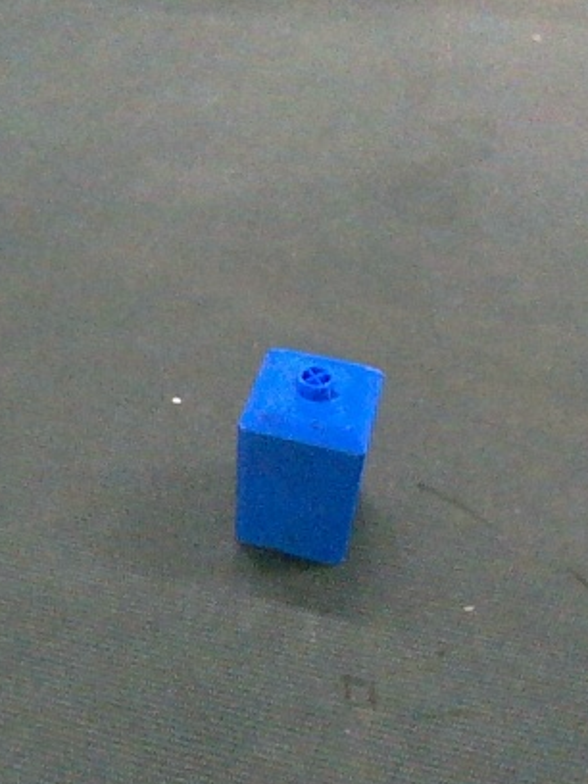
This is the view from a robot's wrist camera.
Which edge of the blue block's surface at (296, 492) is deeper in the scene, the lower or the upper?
lower
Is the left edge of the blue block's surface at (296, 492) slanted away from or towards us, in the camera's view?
away
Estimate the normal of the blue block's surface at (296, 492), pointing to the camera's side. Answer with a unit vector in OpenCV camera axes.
(-0.21, 0.62, -0.75)
